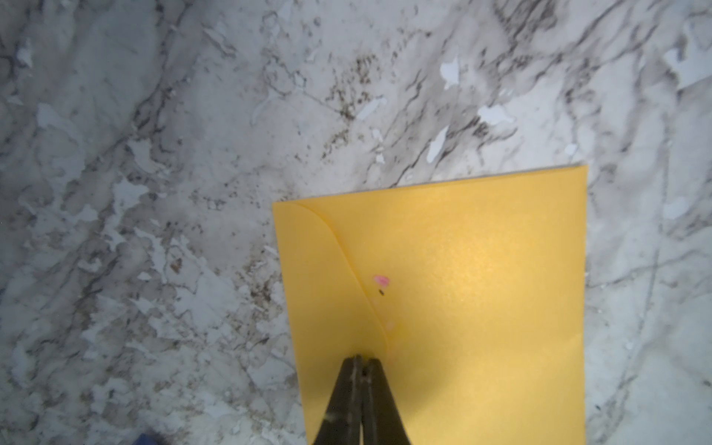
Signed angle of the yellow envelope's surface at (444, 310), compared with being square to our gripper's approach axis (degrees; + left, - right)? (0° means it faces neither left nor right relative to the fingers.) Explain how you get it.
Normal (right, down, forward): [-0.05, 0.13, -0.99]
Fingers: [0.01, -0.44, 0.90]
Result: 2
